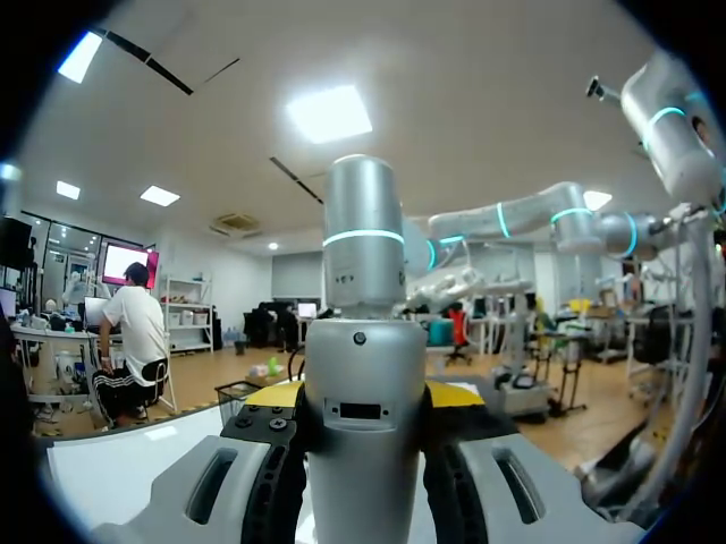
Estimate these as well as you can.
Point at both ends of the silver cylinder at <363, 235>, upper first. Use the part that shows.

<360, 155> and <367, 315>

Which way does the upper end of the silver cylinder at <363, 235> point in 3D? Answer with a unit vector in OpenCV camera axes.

x=-0.04, y=-0.99, z=0.14

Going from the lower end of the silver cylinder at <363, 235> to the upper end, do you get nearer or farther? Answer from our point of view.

Farther

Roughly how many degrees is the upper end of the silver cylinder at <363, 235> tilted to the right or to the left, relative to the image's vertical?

2 degrees to the left

